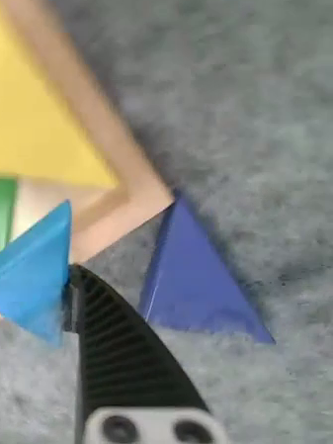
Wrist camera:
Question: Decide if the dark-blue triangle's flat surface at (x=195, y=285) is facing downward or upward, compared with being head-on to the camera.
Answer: downward

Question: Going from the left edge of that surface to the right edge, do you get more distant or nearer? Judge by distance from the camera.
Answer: more distant

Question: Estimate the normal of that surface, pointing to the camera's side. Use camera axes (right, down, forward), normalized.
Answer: (0.20, 0.39, -0.90)

